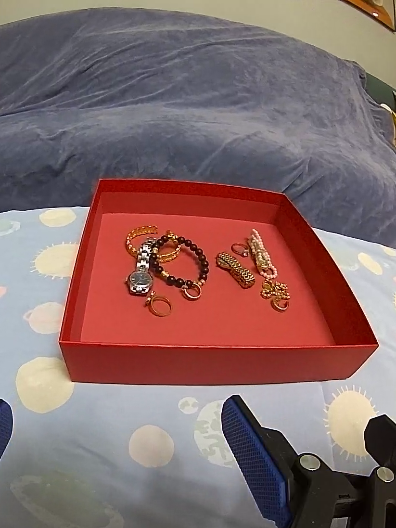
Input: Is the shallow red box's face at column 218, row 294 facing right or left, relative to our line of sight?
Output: right
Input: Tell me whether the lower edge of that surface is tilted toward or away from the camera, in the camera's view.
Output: toward the camera
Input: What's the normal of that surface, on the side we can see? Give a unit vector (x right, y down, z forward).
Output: (0.17, -0.76, -0.63)
